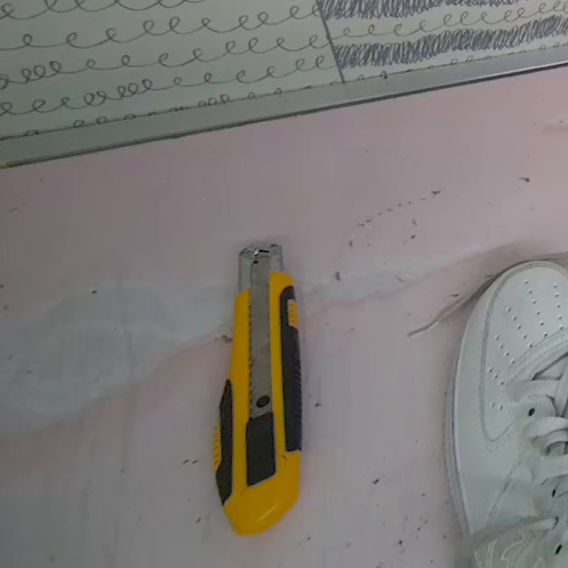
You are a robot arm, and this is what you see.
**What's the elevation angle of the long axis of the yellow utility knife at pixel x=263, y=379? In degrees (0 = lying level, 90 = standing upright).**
2°

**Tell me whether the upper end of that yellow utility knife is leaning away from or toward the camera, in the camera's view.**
away from the camera

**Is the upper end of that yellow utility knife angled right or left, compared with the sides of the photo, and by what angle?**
3° right

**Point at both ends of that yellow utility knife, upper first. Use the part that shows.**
x=270, y=243 and x=254, y=533

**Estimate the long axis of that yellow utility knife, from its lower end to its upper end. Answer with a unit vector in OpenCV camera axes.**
(-0.07, -0.86, 0.50)

